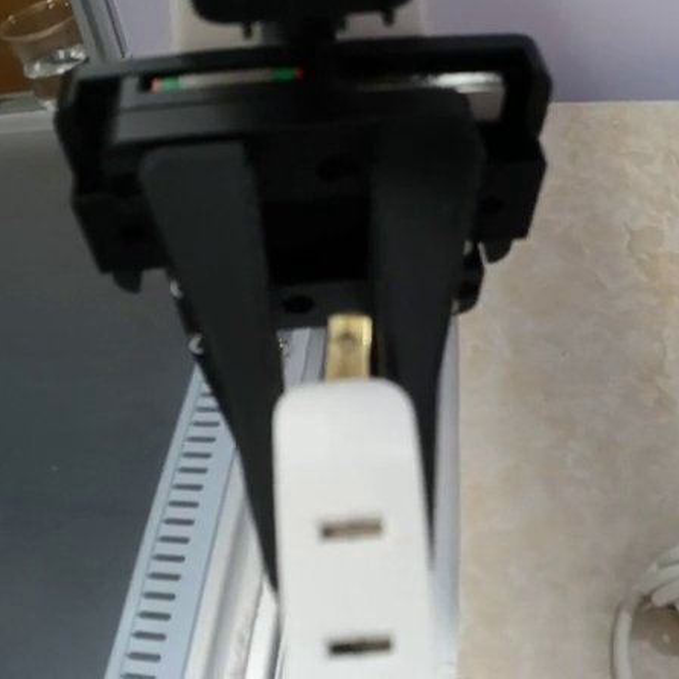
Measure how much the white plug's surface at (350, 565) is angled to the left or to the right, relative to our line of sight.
0°
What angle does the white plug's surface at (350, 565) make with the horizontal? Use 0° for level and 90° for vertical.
13°
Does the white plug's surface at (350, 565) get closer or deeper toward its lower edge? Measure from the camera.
closer
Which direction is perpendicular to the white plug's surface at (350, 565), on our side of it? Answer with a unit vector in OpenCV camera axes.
(-0.01, -0.53, -0.85)
